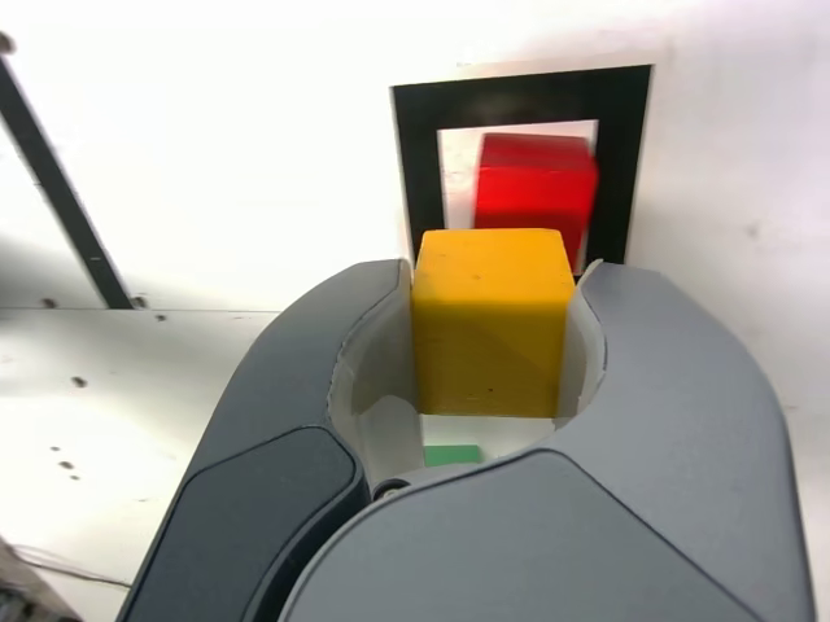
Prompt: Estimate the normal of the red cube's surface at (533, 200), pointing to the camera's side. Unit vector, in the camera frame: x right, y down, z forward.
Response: (-0.15, 0.55, -0.82)

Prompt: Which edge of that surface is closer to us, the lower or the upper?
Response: upper

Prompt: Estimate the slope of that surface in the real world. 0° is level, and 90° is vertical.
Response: 2°

